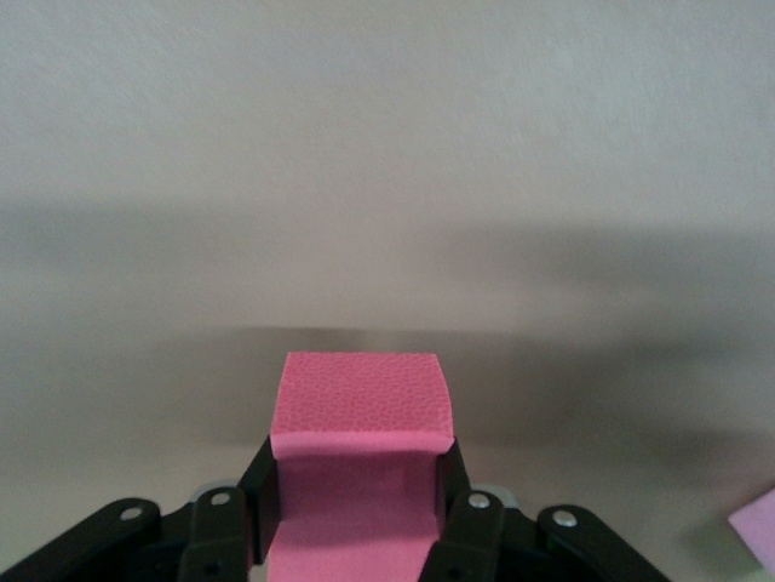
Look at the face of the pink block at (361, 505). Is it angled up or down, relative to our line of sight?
down

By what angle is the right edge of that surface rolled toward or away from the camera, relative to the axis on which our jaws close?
4 degrees away from the camera

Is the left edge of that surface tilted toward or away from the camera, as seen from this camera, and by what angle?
1 degree toward the camera

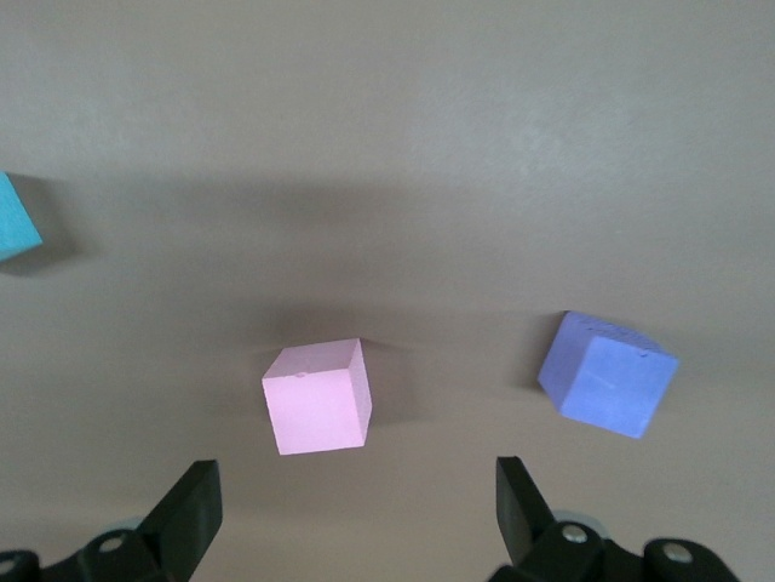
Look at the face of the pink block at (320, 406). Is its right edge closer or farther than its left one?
closer

